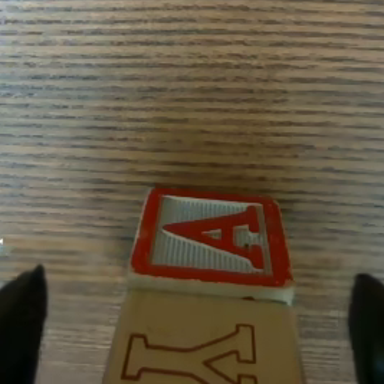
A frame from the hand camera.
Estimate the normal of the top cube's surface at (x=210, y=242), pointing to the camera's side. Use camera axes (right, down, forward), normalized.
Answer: x=0.06, y=-0.83, z=-0.55
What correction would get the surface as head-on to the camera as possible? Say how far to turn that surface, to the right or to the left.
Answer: Turn it to the left by 7 deg
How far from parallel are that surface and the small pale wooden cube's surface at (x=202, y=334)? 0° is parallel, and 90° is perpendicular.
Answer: 1 deg
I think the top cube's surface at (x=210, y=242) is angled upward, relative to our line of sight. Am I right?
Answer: Yes
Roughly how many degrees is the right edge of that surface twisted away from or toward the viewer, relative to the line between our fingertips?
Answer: Away from the viewer by 3 deg
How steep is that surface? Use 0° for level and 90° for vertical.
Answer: 89 deg
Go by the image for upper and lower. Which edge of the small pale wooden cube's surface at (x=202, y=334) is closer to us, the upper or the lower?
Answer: The lower edge
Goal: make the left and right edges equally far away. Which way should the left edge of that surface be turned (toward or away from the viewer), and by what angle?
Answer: Turn it away from the viewer by 5 deg
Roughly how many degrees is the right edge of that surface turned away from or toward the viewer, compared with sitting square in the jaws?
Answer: Away from the viewer by 3 deg
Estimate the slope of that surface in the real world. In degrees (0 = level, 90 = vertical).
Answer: 88 deg
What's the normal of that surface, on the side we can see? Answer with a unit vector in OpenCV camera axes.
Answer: x=0.06, y=-0.82, z=-0.57
